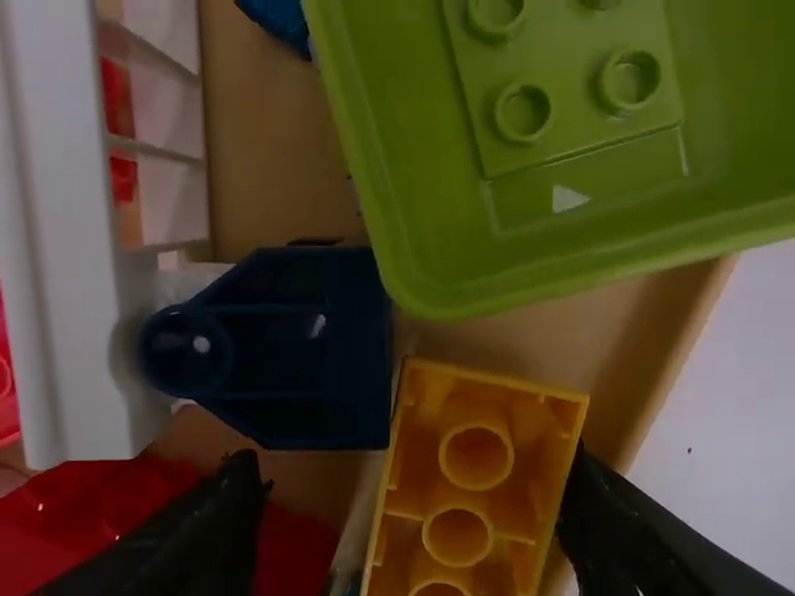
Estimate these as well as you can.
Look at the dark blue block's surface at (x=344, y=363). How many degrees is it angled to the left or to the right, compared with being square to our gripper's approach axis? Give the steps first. Normal (right, down, forward): (-0.08, 0.14, -0.99)
Fingers: (0.02, -0.43, 0.90)
Result: to the left by 3°
